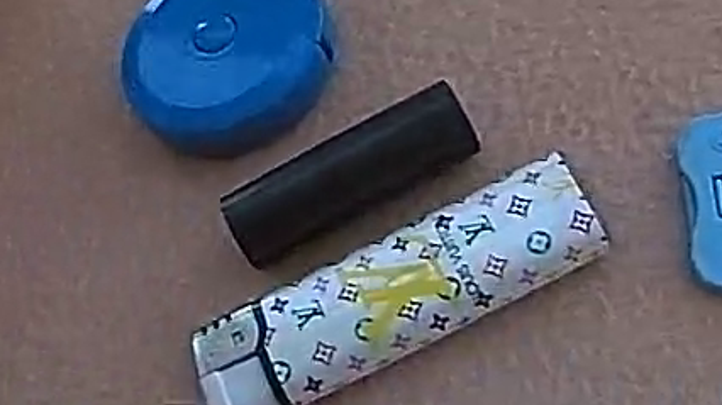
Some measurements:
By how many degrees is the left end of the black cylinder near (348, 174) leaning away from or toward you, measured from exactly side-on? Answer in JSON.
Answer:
{"direction": "away", "degrees": 3}
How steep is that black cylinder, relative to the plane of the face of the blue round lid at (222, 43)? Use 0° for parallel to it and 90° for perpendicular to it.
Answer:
1°
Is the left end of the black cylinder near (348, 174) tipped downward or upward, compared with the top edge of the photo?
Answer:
Down
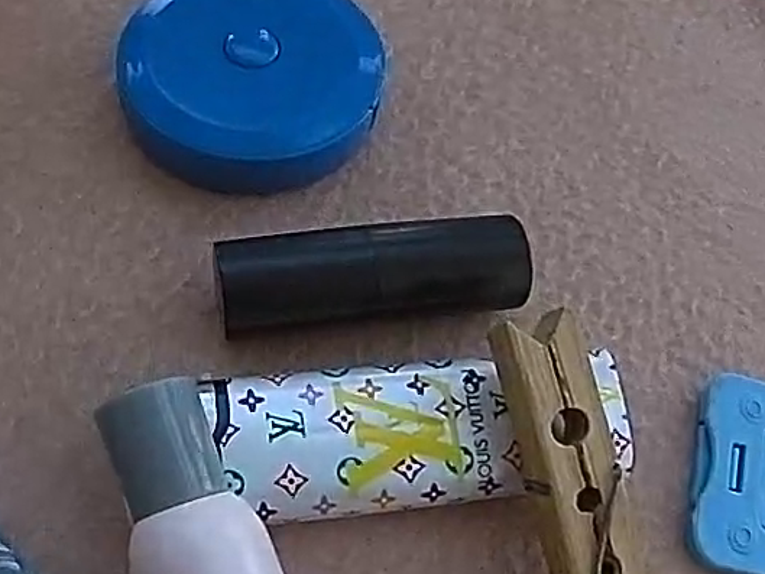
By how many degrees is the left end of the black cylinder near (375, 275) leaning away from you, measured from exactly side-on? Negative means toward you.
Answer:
-15
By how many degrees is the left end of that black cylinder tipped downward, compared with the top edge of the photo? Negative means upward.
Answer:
8
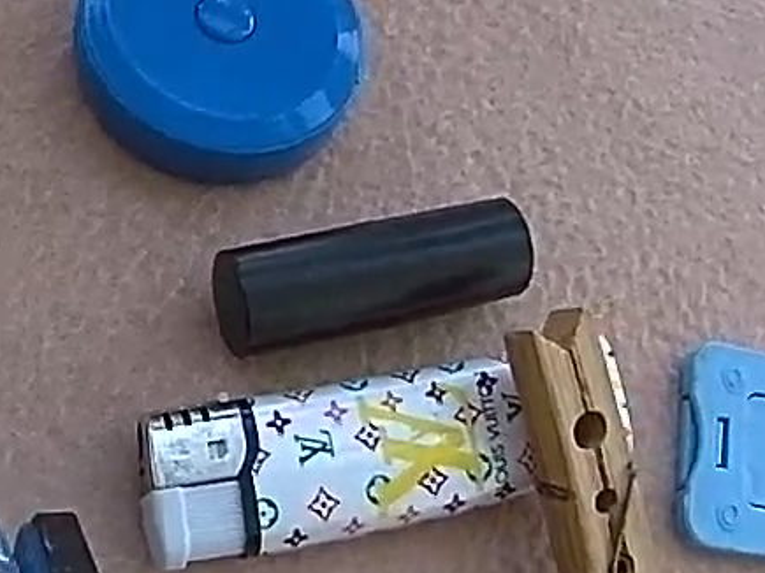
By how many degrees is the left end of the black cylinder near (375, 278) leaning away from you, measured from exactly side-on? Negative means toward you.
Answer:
-25
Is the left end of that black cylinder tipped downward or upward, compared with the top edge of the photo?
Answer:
Down
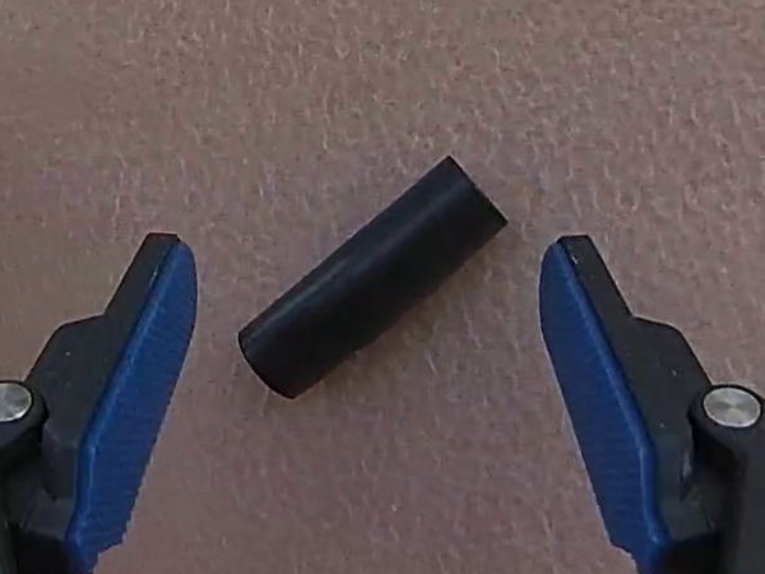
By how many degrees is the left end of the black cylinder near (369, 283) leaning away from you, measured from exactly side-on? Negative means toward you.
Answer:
10
